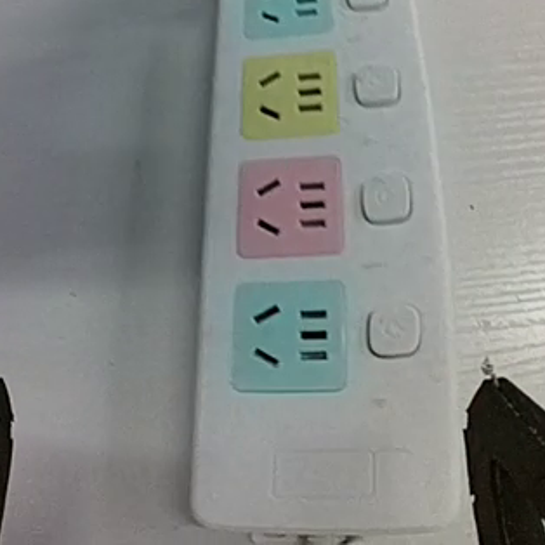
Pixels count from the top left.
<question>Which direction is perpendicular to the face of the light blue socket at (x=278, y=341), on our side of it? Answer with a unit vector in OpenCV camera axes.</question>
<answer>x=-0.17, y=-0.23, z=-0.96</answer>
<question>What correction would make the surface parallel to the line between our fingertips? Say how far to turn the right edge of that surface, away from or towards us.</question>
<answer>turn it away from us by 12°</answer>
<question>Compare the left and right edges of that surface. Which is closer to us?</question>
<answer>right</answer>
